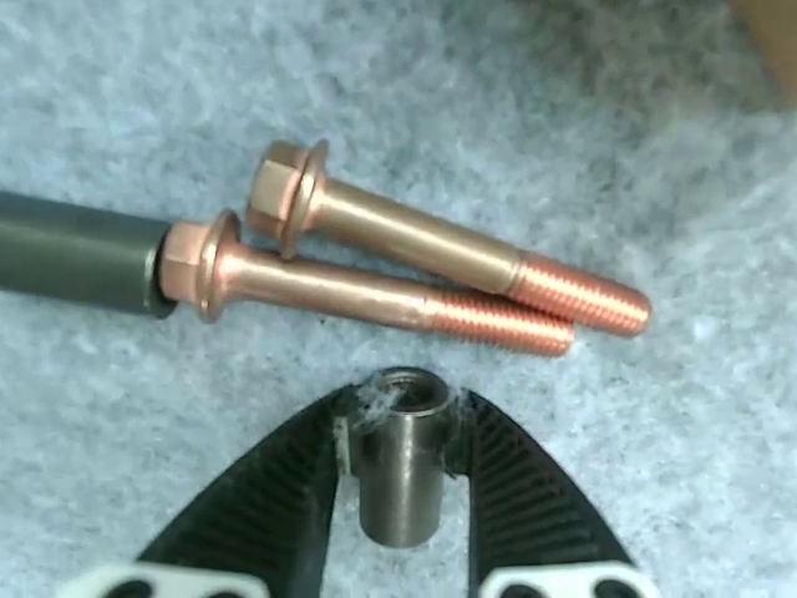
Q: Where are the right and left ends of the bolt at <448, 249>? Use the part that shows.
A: <648, 321> and <254, 179>
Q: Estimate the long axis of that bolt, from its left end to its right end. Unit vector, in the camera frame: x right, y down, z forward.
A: x=0.93, y=0.31, z=0.20
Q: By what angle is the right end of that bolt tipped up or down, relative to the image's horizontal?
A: 20° down
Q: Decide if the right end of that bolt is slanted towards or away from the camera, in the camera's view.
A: Away
